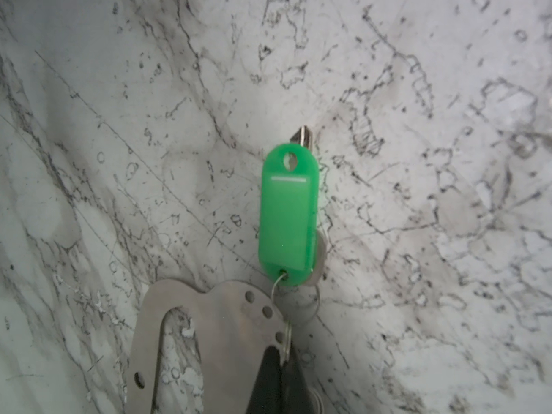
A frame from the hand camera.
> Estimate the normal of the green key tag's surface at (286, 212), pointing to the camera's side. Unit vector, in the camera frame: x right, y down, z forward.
x=-0.41, y=0.11, z=-0.91
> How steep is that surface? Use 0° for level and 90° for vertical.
0°.
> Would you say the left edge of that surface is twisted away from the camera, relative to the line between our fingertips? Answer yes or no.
Yes.
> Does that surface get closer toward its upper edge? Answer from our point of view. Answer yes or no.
Yes.
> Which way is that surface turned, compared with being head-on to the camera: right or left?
Left.
